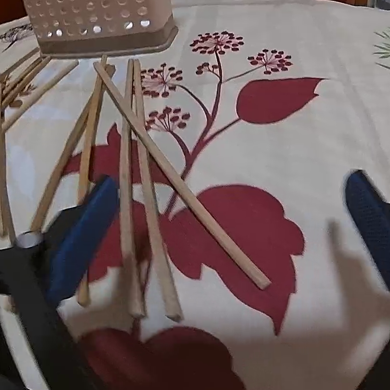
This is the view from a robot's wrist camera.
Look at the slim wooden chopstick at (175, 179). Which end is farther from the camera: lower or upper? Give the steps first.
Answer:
Ends: upper (95, 62); lower (266, 286)
Axis, lower to upper (right, down, forward): (-0.53, -0.67, 0.52)
Result: The upper end.
